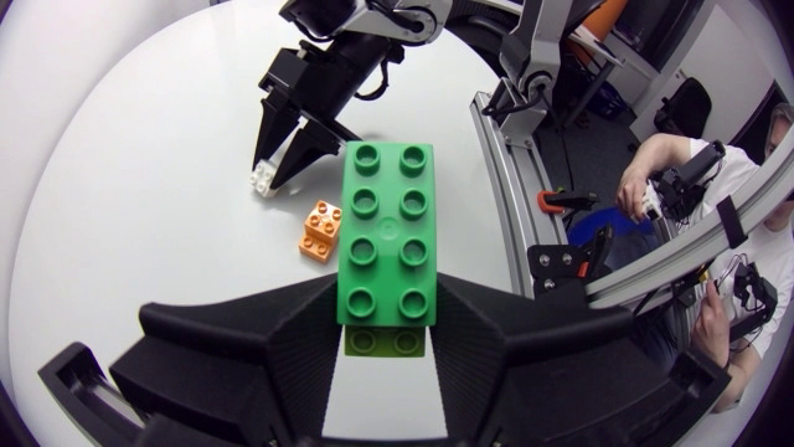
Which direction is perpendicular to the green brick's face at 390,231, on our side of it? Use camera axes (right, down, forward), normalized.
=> (0.05, -0.29, -0.96)
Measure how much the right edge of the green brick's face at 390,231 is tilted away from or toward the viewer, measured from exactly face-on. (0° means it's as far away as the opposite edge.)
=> 2 deg away from the viewer
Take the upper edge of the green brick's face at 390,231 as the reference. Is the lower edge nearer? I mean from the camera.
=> Yes
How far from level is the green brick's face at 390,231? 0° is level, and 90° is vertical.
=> 13 deg
